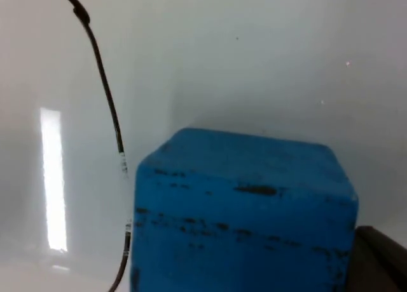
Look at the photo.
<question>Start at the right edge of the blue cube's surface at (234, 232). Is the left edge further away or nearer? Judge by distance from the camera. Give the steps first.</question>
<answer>Normal (right, down, forward): (-0.23, 0.16, -0.96)
Result: further away</answer>
